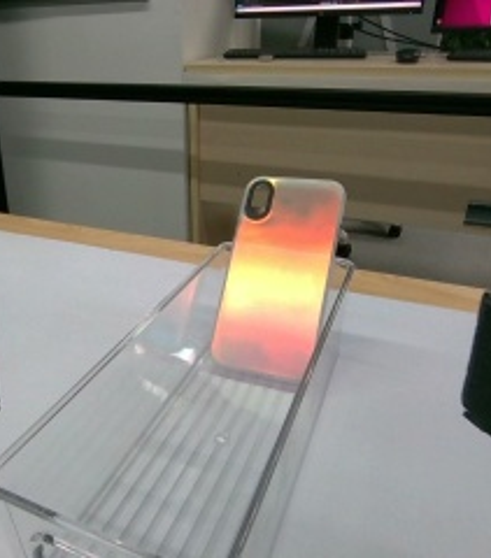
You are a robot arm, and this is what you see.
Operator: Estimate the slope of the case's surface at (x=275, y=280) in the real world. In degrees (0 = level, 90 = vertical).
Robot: 51°
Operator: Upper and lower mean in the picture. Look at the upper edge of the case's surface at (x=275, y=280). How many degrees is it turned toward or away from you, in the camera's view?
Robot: 15° away from me
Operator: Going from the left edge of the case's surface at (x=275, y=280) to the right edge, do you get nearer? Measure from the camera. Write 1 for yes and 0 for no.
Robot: 1
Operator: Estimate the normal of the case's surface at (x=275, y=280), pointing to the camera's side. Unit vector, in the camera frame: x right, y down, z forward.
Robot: [-0.21, -0.25, -0.94]
